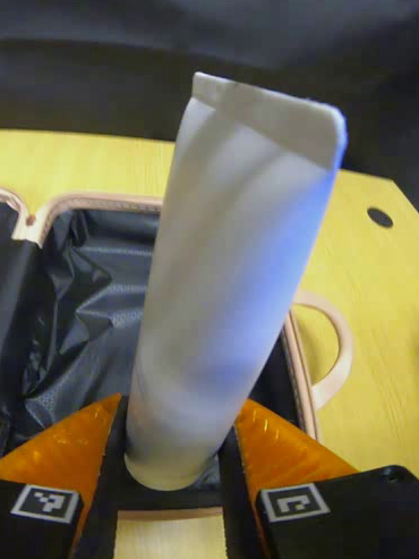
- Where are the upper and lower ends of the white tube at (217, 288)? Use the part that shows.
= (267, 84) and (152, 488)
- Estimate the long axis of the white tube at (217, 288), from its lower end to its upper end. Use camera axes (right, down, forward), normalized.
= (0.20, -0.87, -0.44)
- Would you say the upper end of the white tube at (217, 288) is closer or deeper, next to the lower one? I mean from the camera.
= closer
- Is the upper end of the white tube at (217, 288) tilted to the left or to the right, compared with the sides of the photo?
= to the right
